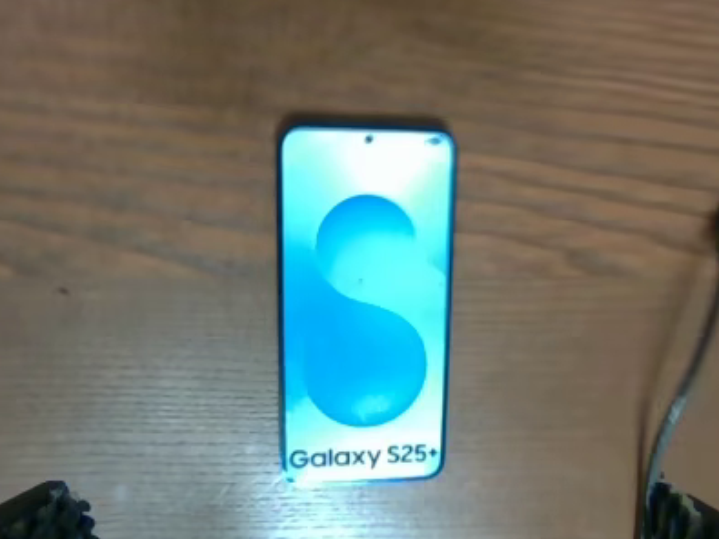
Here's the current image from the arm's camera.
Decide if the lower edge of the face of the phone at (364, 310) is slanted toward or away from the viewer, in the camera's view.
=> Away
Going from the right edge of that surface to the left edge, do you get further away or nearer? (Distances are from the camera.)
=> Nearer
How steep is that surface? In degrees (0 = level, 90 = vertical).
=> 1 degree
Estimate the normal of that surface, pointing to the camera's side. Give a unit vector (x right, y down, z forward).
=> x=0.14, y=0.12, z=-0.98
